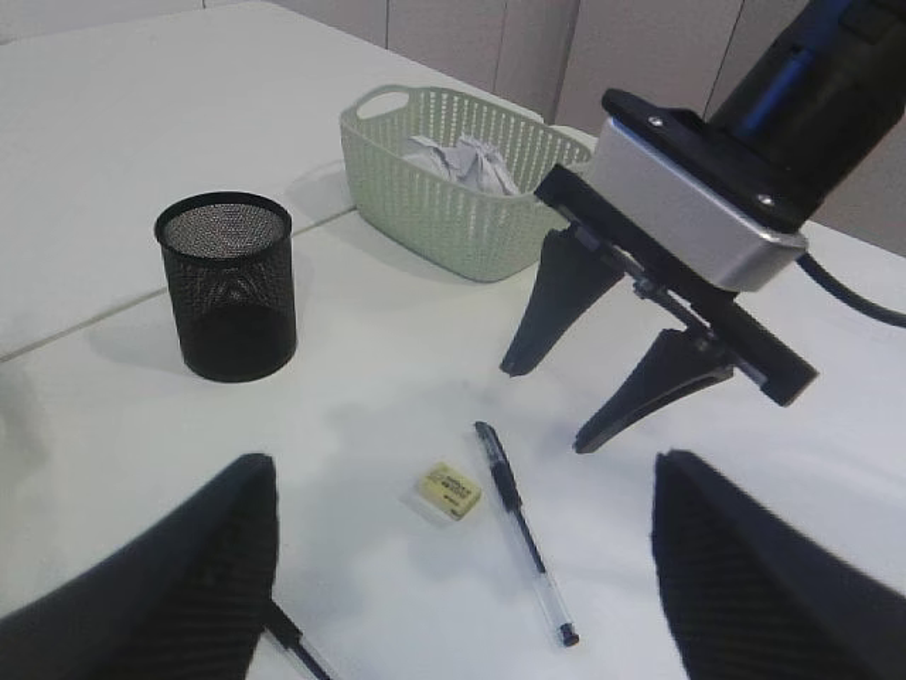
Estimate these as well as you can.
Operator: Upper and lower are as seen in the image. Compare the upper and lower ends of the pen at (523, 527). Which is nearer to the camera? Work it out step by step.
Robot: Ends: upper (481, 420); lower (570, 646)
Axis, lower to upper (right, down, forward): x=-0.27, y=-0.67, z=0.69
Result: The lower end
